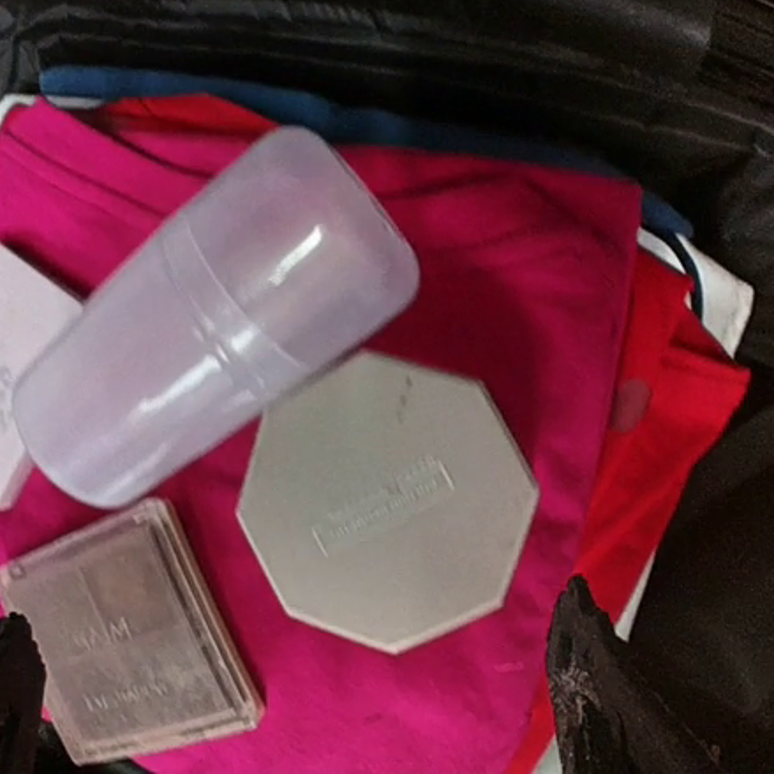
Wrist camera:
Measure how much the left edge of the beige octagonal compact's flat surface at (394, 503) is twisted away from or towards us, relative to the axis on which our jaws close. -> away by 18 degrees
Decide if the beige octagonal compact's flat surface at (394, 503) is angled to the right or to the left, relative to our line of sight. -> left
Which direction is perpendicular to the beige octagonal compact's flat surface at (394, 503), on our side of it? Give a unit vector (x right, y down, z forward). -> [-0.16, -0.03, -0.99]
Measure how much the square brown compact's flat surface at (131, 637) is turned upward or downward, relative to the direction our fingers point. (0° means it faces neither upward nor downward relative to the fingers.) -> up by 34 degrees
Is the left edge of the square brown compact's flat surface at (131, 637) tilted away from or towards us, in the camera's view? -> away
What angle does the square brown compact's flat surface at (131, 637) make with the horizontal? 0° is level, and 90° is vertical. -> 4 degrees
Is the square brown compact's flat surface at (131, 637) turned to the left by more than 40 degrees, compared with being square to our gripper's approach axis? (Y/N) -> N
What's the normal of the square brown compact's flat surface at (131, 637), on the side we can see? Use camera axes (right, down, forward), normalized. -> [-0.12, -0.07, -0.99]
